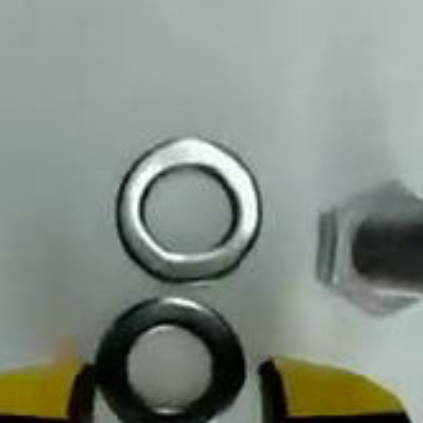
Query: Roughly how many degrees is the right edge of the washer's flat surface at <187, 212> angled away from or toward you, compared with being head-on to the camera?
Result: 0 degrees.
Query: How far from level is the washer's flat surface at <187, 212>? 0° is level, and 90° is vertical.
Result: 0 degrees.
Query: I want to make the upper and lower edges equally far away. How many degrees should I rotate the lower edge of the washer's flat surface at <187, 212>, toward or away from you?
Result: Turn it away from me by 5 degrees.
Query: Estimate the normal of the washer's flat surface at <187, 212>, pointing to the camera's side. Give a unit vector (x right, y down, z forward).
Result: (0.04, -0.09, -1.00)
